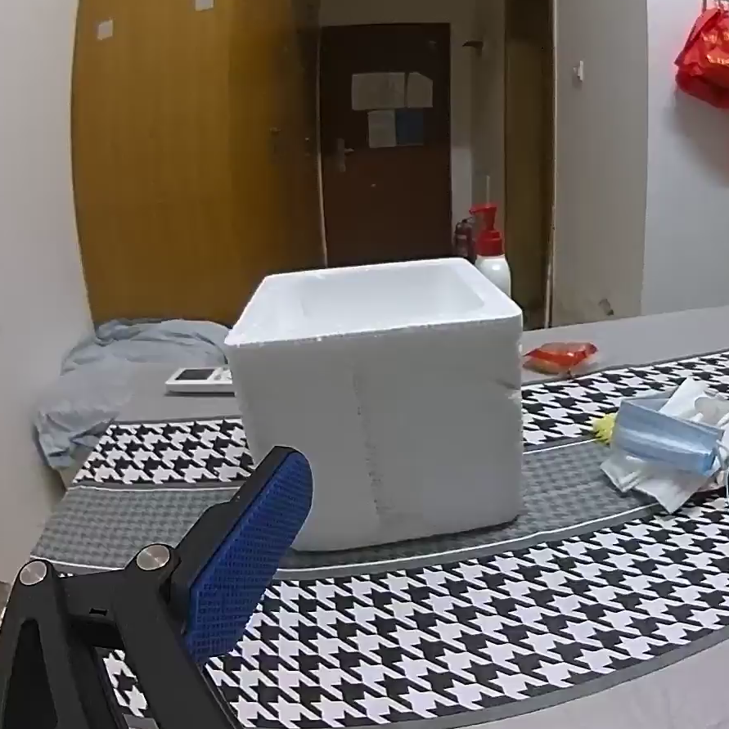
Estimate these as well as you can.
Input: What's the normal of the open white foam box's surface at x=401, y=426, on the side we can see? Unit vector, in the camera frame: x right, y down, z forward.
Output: [0.06, 0.39, -0.92]
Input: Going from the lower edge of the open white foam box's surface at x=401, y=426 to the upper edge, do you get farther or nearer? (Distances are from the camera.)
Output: nearer
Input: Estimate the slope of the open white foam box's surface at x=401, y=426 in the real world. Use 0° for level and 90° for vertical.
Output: 90°
